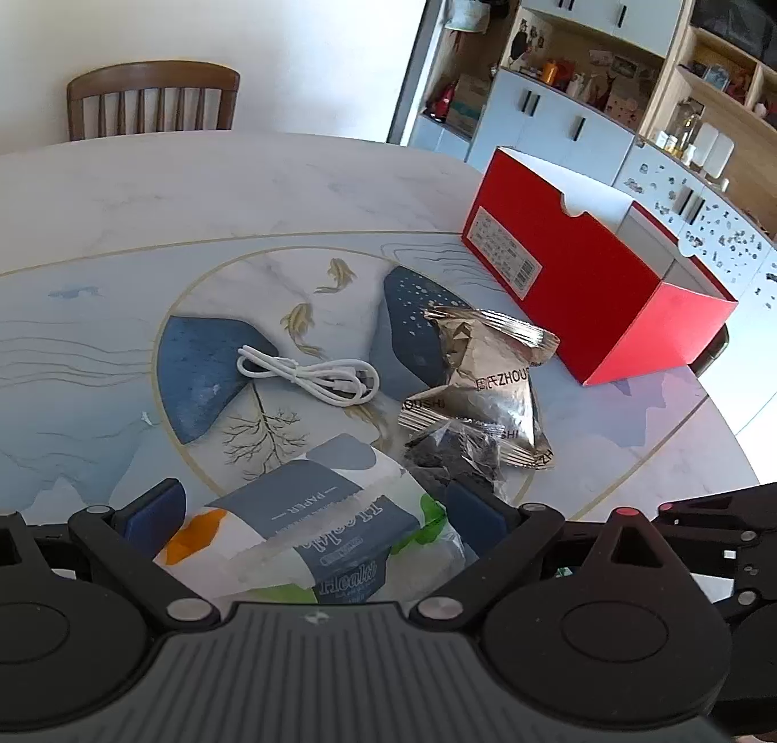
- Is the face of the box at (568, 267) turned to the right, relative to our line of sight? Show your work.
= Normal (right, down, forward): (-0.87, 0.09, -0.49)
Result: No
